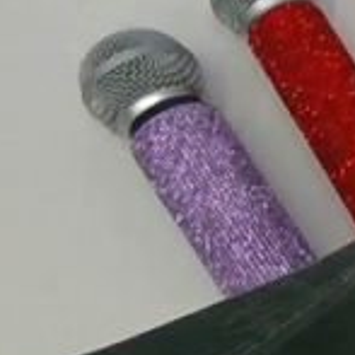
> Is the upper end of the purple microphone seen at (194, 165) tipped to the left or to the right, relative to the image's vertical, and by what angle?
34 deg left
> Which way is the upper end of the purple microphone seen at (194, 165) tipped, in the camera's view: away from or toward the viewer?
away
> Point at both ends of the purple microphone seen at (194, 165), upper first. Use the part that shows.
(108, 36) and (275, 285)
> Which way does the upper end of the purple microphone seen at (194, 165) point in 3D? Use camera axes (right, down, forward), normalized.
[-0.45, -0.76, 0.46]
